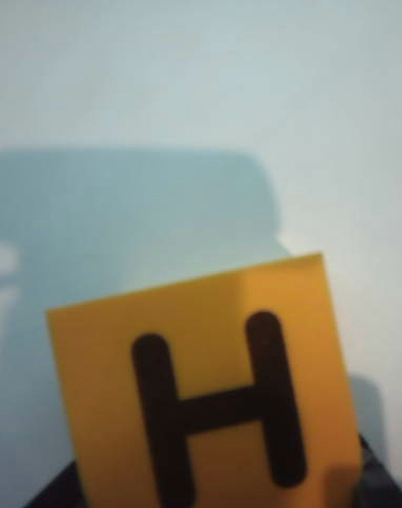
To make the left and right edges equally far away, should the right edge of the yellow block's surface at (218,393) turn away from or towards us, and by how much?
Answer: turn it away from us by 3 degrees
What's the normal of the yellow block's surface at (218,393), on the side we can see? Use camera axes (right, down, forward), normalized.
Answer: (-0.09, -0.04, -1.00)
